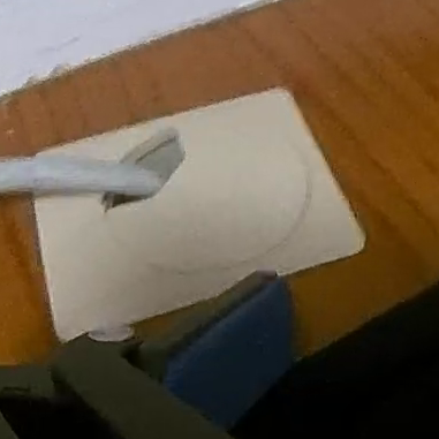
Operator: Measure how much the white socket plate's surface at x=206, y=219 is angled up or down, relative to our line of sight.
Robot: 41° up.
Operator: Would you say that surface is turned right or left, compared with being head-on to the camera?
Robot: Left.
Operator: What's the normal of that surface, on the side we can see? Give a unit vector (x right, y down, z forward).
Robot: (-0.14, -0.65, -0.75)
